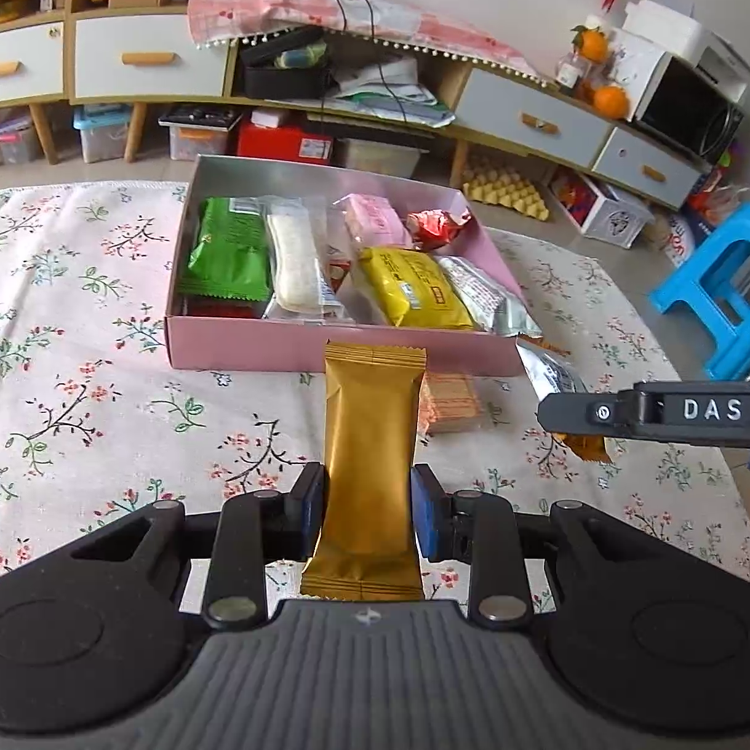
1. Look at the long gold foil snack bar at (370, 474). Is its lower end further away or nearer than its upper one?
Nearer
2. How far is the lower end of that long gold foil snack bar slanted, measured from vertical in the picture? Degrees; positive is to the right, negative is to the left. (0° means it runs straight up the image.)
-1
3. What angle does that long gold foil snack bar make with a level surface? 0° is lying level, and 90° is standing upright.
13°
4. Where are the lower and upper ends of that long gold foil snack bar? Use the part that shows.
(367, 602) and (372, 344)
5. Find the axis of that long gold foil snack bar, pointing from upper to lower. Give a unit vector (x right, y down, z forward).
(-0.01, 0.91, -0.42)
